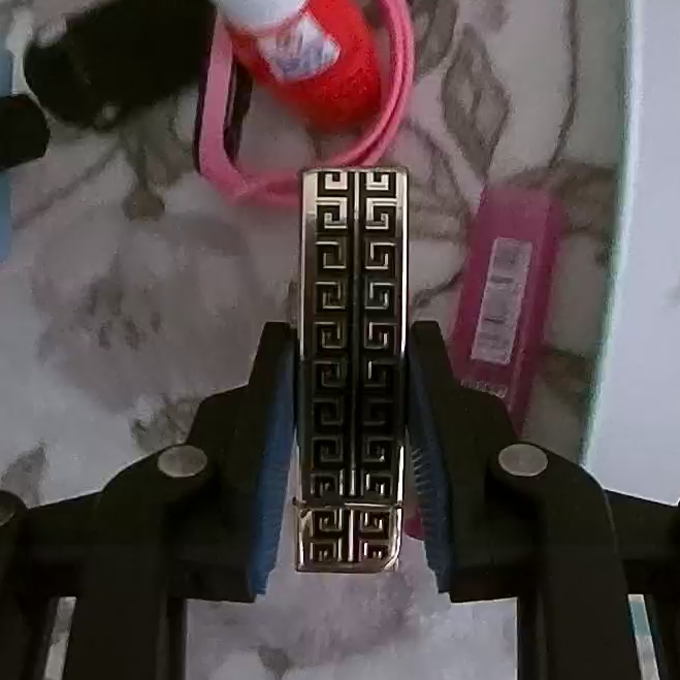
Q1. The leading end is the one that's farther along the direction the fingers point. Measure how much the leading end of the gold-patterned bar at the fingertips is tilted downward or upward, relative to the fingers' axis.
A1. 66 degrees up

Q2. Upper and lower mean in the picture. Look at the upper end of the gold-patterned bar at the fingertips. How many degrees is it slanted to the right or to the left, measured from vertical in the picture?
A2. 0 degrees

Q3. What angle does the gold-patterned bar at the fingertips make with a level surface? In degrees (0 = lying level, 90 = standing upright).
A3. 8 degrees

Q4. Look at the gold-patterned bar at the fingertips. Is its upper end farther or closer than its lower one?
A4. closer

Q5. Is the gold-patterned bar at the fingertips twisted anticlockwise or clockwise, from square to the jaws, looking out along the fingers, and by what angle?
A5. 0 degrees

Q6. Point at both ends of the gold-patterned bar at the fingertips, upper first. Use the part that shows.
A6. (354, 168) and (353, 572)

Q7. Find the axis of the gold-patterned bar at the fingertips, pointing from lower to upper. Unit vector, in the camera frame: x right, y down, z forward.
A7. (0.00, -1.00, -0.10)

